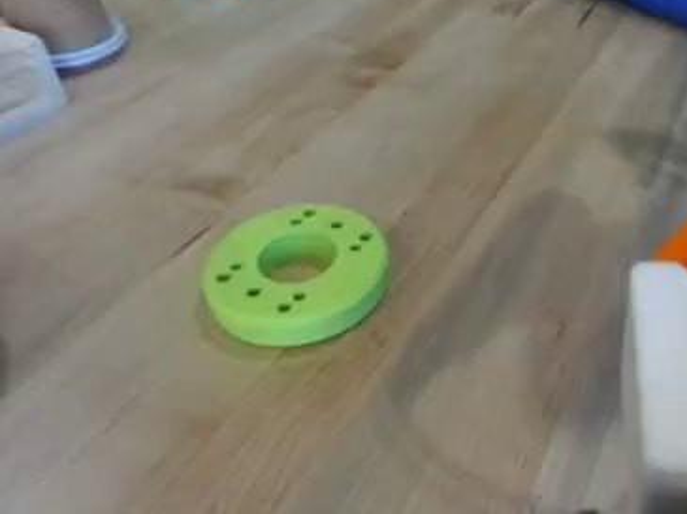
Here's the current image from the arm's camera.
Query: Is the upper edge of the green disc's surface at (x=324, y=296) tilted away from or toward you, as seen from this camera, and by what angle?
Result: 43° away
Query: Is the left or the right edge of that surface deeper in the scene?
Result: Left
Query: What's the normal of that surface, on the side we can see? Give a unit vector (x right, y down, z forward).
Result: [-0.12, -0.72, -0.68]
